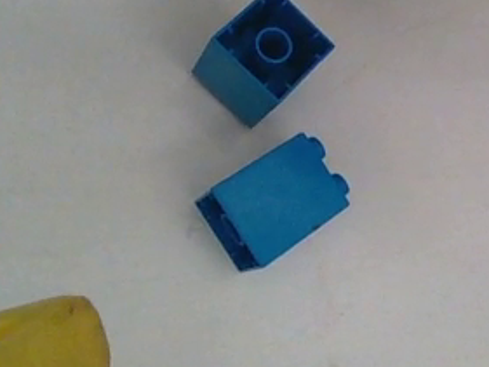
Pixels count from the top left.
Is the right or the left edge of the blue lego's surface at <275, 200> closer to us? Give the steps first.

Normal (right, down, forward): x=0.21, y=-0.15, z=-0.96
Result: left

